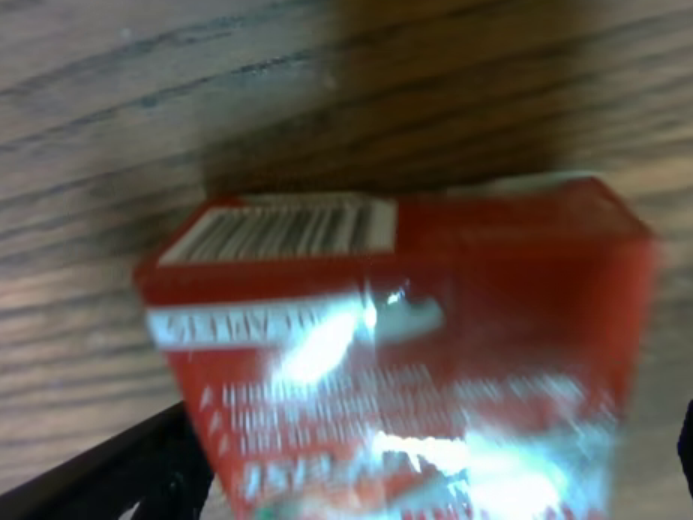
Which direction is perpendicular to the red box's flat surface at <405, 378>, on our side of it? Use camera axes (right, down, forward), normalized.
(-0.12, 0.42, -0.90)
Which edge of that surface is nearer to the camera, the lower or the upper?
upper
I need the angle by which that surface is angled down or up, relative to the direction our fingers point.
1 deg up
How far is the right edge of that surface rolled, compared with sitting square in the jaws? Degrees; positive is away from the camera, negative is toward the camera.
4
